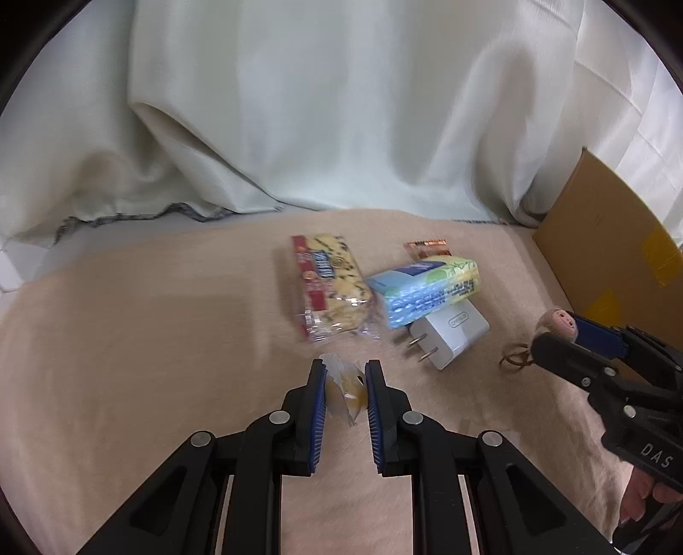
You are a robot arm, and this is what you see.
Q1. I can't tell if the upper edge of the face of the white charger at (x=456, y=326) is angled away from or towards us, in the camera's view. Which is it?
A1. Away from us.

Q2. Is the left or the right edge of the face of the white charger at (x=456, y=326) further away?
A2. The right edge.

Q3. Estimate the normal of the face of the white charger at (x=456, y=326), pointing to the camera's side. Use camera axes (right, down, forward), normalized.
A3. (0.17, -0.59, -0.79)

